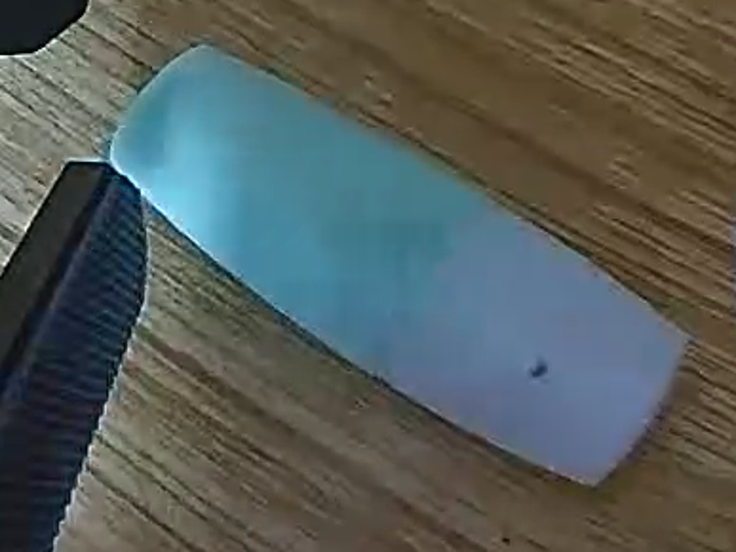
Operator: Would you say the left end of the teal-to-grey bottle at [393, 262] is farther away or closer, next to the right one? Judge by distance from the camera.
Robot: farther away
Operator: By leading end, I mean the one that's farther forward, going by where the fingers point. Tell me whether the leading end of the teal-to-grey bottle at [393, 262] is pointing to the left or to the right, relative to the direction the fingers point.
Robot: to the left
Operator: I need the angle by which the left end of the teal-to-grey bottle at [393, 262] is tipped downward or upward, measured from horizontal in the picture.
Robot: upward by 35 degrees
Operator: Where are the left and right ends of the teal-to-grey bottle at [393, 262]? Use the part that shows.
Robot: [145, 79] and [649, 431]
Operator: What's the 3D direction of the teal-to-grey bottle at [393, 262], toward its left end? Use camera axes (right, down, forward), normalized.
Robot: (-0.79, -0.57, 0.23)
